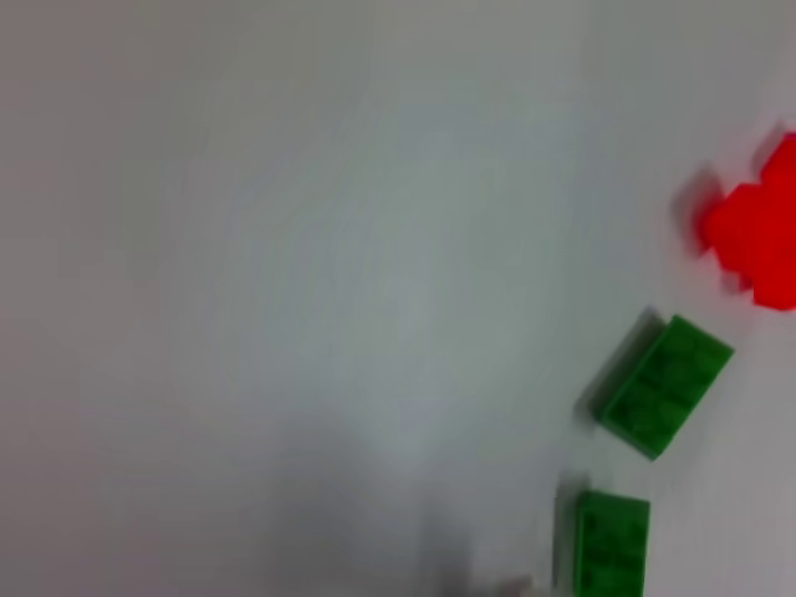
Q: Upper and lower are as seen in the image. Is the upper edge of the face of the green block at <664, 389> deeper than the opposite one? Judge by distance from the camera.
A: yep
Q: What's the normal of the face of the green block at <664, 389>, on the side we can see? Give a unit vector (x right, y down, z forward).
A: [-0.03, -0.27, -0.96]
